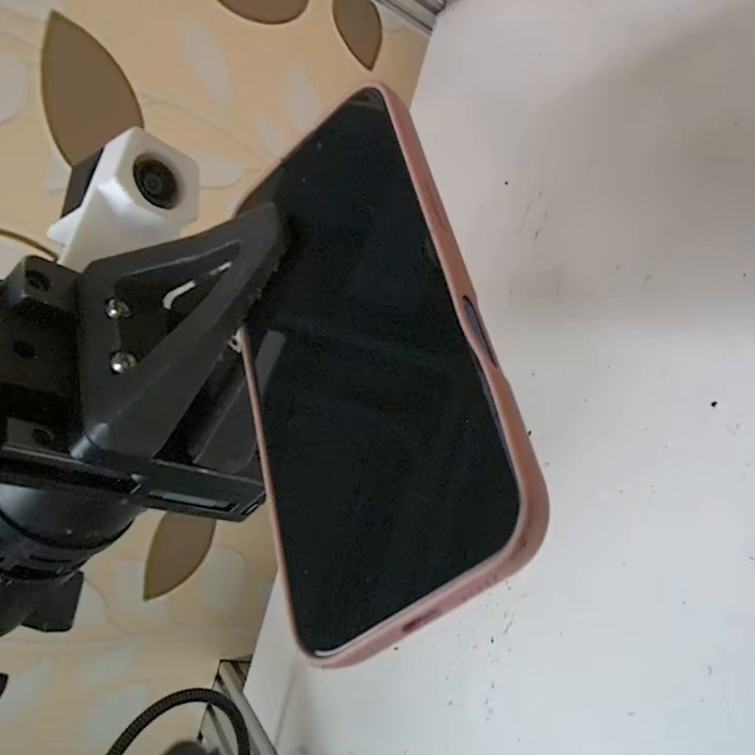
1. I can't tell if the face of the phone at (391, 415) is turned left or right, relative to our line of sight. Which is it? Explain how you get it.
Normal (right, down, forward): [-0.71, -0.25, -0.66]
Result: left
